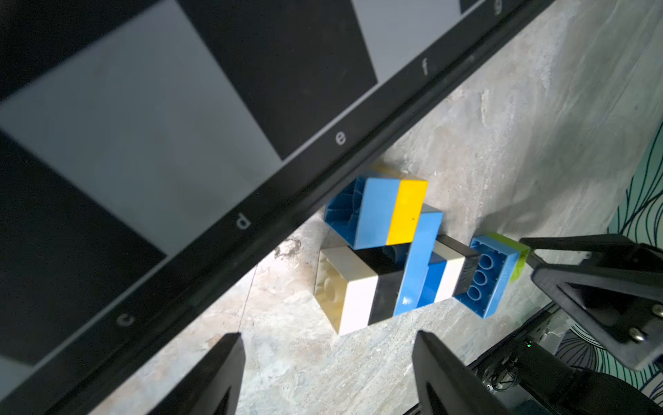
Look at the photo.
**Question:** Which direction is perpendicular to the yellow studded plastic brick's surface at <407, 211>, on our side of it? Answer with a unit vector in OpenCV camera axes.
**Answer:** x=0.43, y=0.34, z=-0.84

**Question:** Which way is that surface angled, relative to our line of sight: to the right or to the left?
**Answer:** to the right

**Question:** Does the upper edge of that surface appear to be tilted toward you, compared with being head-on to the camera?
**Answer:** yep

